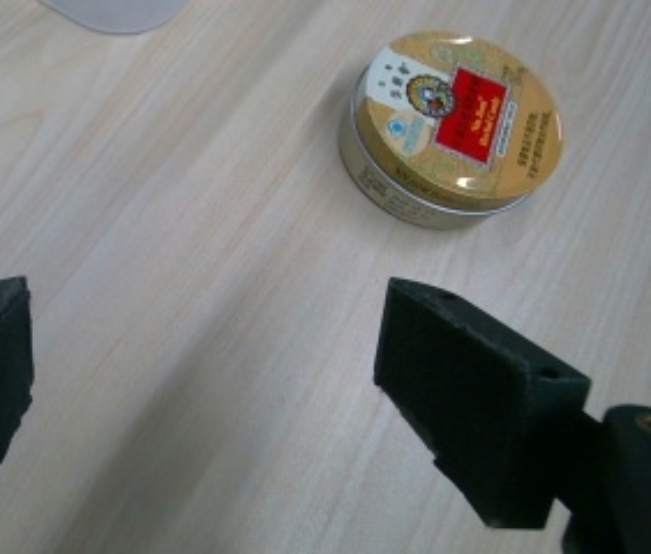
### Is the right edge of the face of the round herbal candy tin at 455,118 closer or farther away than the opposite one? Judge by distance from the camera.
Farther away.

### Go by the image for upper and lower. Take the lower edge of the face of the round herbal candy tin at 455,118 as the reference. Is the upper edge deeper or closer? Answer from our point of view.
Deeper.

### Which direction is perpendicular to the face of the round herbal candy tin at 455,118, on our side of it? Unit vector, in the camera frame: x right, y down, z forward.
(0.36, -0.34, -0.87)

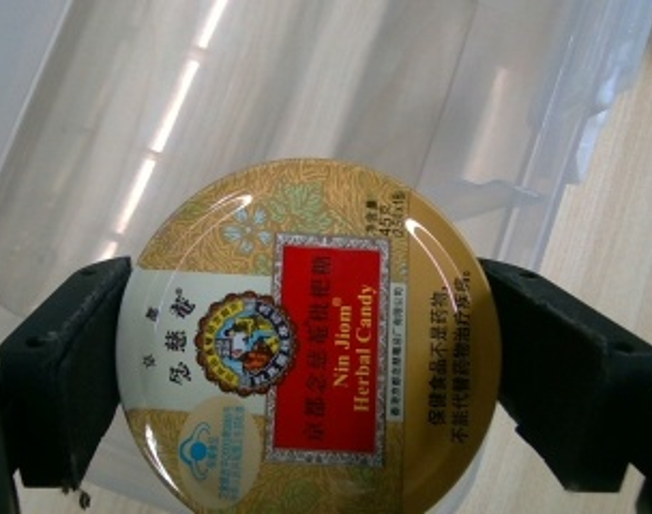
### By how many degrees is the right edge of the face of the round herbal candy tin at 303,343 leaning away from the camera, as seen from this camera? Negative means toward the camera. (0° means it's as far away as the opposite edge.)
5

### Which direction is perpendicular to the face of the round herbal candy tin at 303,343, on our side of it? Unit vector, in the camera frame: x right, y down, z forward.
(0.13, -0.08, -0.99)

